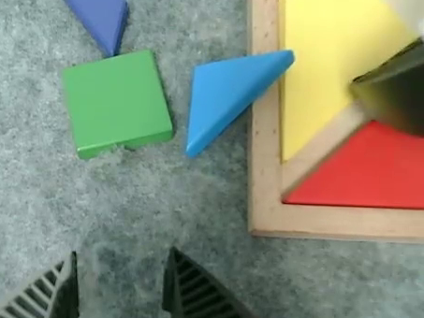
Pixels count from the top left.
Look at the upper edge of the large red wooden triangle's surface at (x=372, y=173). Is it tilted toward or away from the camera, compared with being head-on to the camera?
away from the camera

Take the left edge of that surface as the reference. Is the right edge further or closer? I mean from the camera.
further

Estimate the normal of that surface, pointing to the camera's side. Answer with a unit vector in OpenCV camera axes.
x=0.11, y=-0.33, z=-0.94

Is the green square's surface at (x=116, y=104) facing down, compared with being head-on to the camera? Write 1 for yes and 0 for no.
0

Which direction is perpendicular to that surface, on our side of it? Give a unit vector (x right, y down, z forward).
x=0.10, y=-0.35, z=-0.93

